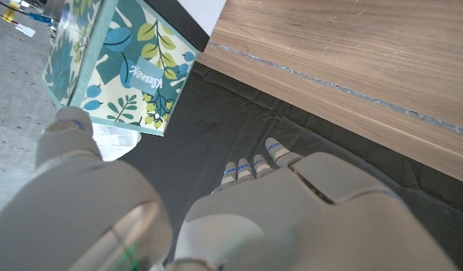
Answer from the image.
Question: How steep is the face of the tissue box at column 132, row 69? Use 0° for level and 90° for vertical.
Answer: 89 deg

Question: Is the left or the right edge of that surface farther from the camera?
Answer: the right edge

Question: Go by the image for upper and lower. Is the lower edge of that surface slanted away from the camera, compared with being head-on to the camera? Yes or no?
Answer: yes

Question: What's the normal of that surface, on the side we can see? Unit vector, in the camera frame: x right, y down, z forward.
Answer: x=0.75, y=0.44, z=-0.49

